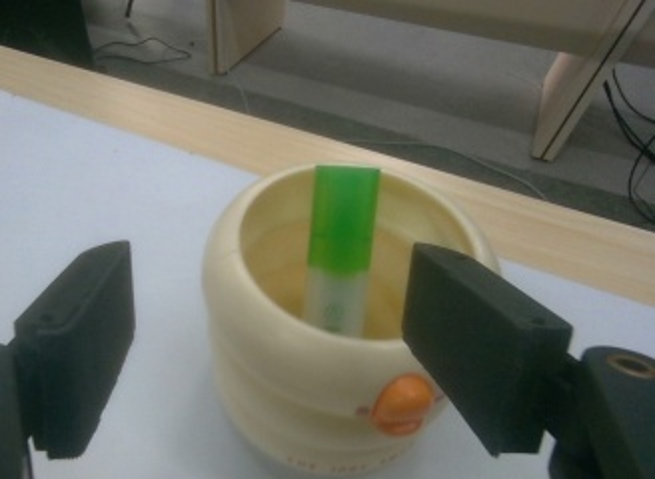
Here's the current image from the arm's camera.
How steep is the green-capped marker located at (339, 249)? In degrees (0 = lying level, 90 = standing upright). 53°
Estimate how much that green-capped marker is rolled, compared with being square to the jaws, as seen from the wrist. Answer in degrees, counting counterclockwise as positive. -3
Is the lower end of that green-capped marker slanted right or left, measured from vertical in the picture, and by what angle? 6° left
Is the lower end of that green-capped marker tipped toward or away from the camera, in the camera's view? away
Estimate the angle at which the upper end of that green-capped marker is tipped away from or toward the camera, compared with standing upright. 36° away
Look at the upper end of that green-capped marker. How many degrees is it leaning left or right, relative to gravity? 11° left
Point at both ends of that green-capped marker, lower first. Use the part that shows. (330, 333) and (348, 165)
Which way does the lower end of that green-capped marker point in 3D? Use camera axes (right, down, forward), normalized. x=-0.10, y=0.97, z=0.21
